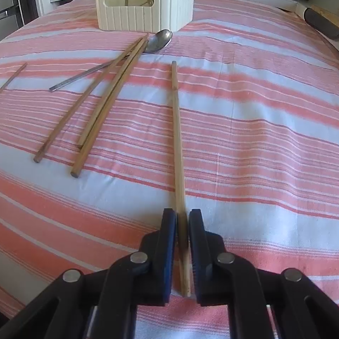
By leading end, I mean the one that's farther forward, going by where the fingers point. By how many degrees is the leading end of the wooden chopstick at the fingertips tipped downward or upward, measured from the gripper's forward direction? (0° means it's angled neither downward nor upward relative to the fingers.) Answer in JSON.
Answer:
{"direction": "up", "degrees": 35}
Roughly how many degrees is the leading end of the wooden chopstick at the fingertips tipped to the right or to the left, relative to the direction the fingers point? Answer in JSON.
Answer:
{"direction": "left", "degrees": 3}
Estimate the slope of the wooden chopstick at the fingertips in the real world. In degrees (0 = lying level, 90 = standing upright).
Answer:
2 deg
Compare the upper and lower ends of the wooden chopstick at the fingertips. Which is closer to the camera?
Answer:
lower
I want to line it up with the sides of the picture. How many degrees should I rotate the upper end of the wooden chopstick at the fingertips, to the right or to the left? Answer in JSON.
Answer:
{"turn": "right", "degrees": 3}
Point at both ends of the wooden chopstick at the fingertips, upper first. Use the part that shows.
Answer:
(x=173, y=61) and (x=186, y=296)
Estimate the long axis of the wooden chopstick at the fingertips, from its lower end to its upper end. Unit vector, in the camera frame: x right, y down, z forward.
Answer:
(-0.02, -0.80, 0.60)
